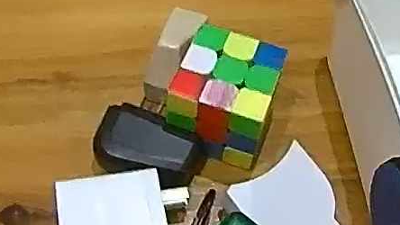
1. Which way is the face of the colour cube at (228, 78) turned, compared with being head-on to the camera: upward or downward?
Up
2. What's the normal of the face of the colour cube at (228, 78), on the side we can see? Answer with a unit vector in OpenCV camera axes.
(0.06, -0.54, -0.84)
